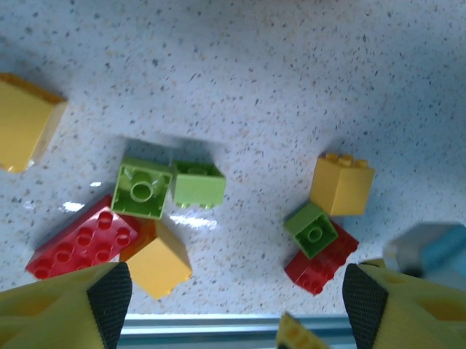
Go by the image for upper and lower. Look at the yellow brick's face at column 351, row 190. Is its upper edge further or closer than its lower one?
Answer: Closer
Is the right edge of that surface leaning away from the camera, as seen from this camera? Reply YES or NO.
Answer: YES
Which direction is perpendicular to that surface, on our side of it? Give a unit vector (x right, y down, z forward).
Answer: x=0.28, y=0.30, z=-0.91
